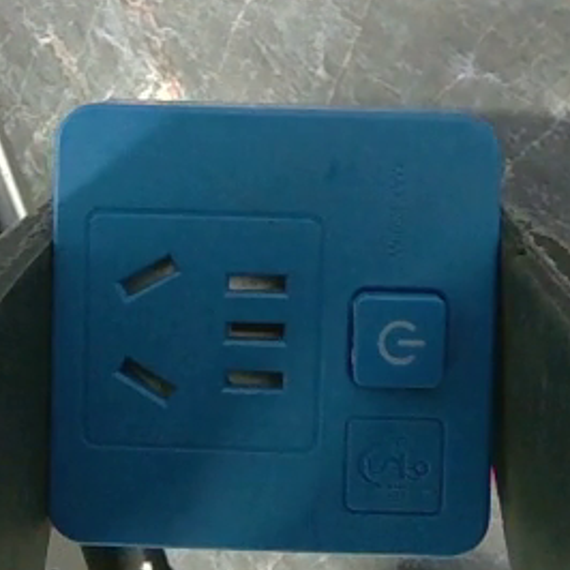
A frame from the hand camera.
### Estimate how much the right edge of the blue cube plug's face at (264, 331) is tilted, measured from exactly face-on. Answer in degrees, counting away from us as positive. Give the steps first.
Normal (right, down, forward): [-0.04, 0.17, -0.98]
Result: -3

